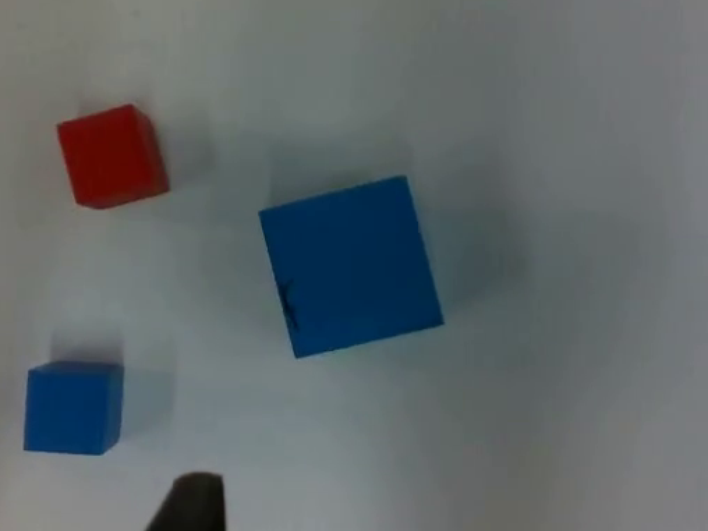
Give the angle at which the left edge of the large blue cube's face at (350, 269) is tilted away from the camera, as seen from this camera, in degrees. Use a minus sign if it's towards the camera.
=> -1
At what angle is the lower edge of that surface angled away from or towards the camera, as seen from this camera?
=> Towards the camera by 5 deg
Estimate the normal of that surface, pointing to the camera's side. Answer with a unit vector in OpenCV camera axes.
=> x=0.02, y=-0.09, z=-1.00
